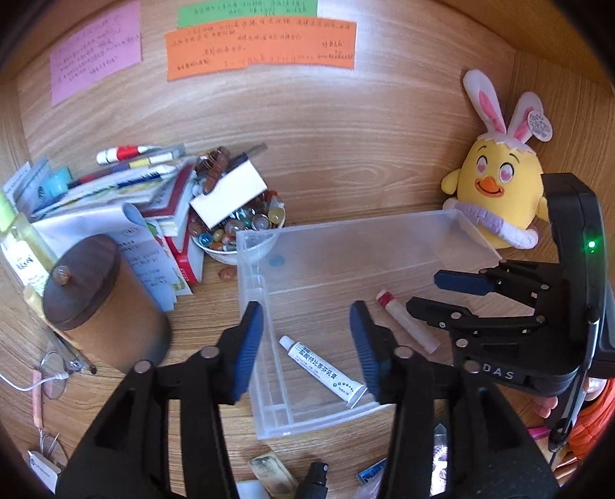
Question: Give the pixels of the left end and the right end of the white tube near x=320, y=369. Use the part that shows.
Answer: x=281, y=337 and x=360, y=399

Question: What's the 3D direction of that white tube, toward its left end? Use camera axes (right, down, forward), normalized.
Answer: (-0.76, -0.51, 0.41)

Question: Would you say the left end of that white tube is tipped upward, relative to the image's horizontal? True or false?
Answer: True.

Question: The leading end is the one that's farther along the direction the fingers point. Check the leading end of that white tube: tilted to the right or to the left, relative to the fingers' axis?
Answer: To the left.

